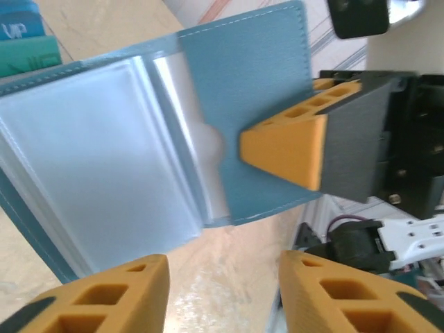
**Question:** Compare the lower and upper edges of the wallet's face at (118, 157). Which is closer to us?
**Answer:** The upper edge.

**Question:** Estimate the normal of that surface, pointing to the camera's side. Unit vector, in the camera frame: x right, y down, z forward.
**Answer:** x=0.43, y=0.25, z=-0.86

